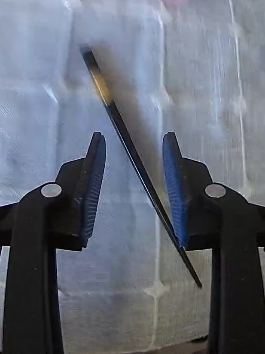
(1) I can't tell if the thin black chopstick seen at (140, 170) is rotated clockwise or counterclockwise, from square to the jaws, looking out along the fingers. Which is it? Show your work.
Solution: Ends: upper (84, 46); lower (200, 288)
Axis, lower to upper (right, down, forward): [-0.42, -0.89, -0.16]
Fingers: [0.00, -0.60, 0.80]
Result: counterclockwise
